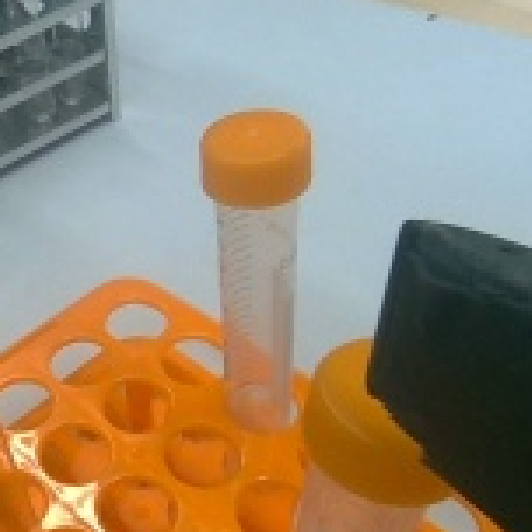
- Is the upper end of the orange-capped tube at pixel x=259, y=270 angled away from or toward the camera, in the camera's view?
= Toward the camera
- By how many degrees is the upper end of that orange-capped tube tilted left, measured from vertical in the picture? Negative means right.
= 1
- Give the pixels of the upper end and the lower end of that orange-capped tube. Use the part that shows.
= x=257, y=110 and x=261, y=431
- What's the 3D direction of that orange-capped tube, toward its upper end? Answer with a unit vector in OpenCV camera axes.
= [0.00, -0.74, -0.68]
